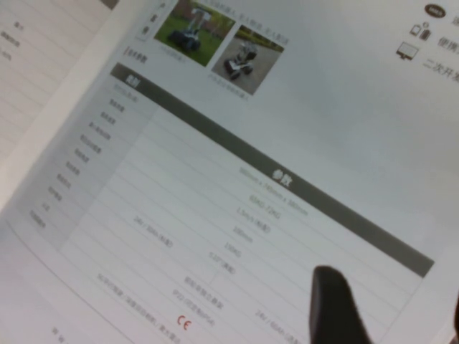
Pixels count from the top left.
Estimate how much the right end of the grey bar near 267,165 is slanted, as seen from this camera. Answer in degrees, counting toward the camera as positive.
19
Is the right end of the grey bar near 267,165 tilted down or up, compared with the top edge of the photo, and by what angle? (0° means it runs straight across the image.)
33° down
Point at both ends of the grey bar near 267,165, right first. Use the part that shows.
429,270 and 115,65
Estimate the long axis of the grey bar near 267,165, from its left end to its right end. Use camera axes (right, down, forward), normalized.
[0.78, 0.53, -0.34]
